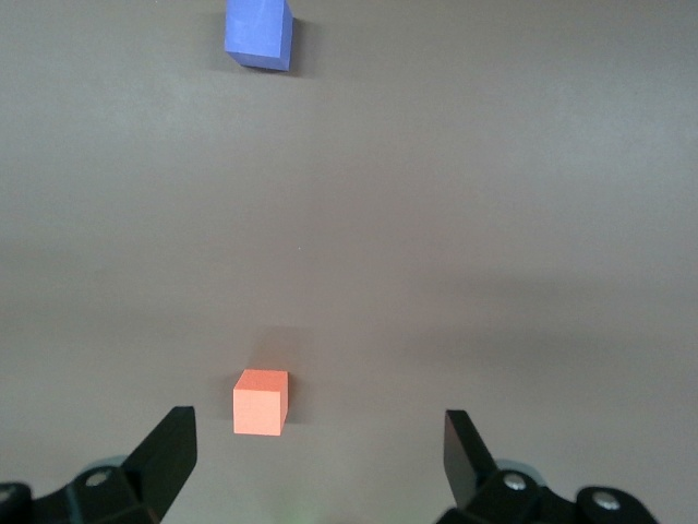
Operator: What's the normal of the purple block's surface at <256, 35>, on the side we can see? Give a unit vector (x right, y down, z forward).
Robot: x=0.00, y=0.25, z=-0.97
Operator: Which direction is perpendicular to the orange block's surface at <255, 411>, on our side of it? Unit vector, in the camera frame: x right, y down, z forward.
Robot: x=0.00, y=0.15, z=-0.99
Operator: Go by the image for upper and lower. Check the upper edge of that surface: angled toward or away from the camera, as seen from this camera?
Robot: toward the camera
